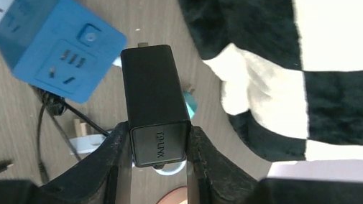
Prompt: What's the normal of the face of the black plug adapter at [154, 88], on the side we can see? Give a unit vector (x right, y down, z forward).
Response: [0.09, -0.63, -0.77]

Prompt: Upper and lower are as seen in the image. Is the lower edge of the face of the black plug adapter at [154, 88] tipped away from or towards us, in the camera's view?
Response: towards

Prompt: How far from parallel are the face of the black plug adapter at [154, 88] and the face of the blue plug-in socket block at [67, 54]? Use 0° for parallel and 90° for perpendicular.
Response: 78°

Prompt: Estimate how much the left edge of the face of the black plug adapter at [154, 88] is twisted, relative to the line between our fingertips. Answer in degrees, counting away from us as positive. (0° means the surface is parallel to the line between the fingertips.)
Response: -2

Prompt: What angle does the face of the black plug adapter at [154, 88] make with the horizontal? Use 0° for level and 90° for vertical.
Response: 79°

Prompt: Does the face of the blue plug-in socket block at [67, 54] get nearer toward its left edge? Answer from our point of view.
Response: yes

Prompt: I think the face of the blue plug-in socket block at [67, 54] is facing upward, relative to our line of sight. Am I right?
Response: no

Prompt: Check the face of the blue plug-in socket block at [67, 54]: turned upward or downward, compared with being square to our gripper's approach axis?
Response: up

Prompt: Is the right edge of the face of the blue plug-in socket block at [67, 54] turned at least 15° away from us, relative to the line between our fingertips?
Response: yes

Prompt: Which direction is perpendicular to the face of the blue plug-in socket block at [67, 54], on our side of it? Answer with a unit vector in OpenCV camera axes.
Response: [0.61, 0.50, -0.62]

